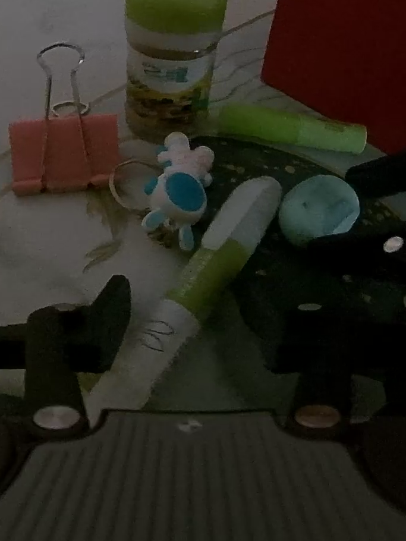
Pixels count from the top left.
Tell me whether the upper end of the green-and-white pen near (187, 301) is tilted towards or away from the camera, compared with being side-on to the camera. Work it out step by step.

Ends: upper (270, 176); lower (100, 423)
Axis, lower to upper (right, down, forward): [0.50, -0.74, 0.44]
Result: Away from the camera

